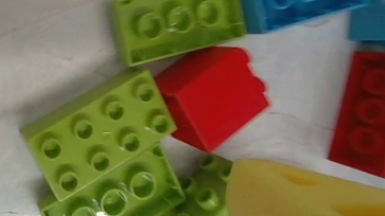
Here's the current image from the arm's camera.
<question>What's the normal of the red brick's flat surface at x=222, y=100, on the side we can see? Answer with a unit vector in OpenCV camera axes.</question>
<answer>[0.52, 0.14, -0.84]</answer>
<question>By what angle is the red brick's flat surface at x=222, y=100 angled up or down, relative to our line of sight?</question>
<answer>8 degrees down</answer>
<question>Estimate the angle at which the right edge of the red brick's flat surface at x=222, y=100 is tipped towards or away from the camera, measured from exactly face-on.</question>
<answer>35 degrees away</answer>
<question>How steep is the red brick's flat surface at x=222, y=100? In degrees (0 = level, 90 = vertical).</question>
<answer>0 degrees</answer>
